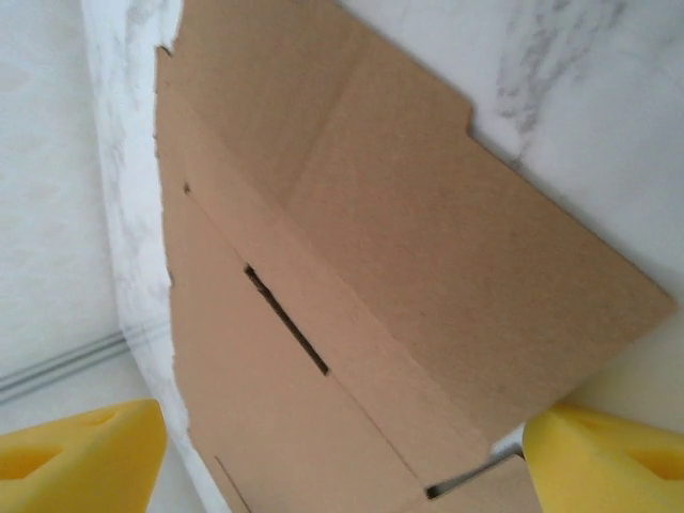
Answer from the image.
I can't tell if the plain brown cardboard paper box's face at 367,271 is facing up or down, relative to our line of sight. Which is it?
Down.
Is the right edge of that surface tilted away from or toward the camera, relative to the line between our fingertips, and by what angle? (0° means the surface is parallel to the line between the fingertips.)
50° toward.
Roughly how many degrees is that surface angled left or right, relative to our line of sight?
51° left.
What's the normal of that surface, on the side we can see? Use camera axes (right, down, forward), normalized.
[-0.77, 0.32, -0.56]
